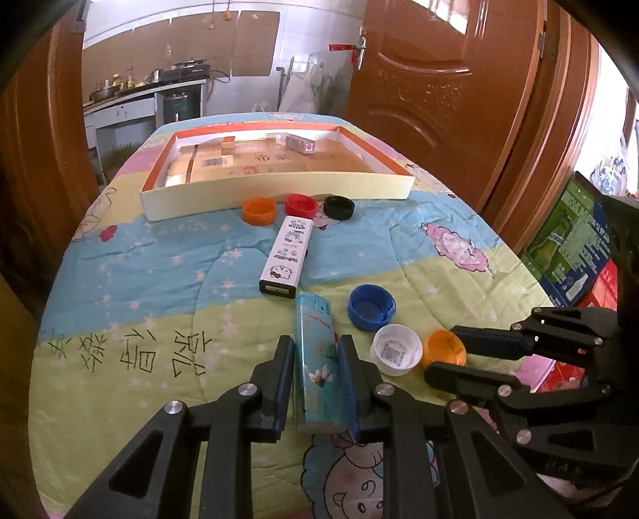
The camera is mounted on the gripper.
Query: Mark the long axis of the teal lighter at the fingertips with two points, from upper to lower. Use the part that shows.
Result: (312,290) and (321,435)
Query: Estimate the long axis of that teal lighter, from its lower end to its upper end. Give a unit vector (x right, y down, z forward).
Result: [-0.06, -0.61, 0.79]
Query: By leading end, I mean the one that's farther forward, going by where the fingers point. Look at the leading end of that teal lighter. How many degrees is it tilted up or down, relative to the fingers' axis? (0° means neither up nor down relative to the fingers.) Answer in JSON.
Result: {"direction": "up", "degrees": 27}
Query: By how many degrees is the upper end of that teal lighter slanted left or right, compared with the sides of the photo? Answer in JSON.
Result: {"direction": "left", "degrees": 4}
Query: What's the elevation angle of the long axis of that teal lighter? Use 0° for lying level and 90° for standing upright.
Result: 7°
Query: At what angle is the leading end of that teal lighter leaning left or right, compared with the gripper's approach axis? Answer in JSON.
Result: {"direction": "left", "degrees": 3}
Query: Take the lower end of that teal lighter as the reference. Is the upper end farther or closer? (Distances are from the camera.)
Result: Farther
